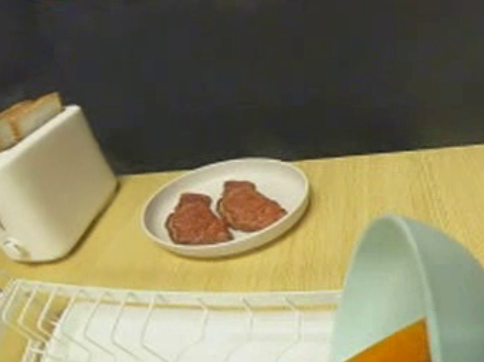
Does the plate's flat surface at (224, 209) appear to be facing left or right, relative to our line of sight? Left.
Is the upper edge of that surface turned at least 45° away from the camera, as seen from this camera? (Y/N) Y
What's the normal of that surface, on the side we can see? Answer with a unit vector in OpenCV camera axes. [-0.25, -0.84, -0.48]
